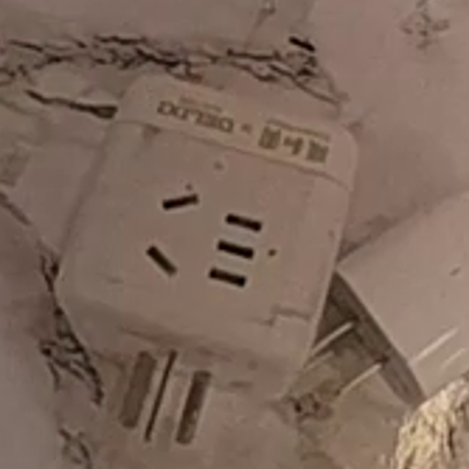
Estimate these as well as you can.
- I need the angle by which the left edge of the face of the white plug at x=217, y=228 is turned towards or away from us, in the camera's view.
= Towards by 1°
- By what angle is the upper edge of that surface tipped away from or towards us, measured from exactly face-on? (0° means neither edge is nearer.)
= Away by 17°
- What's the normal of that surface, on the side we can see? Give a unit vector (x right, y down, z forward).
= [0.03, -0.29, -0.96]
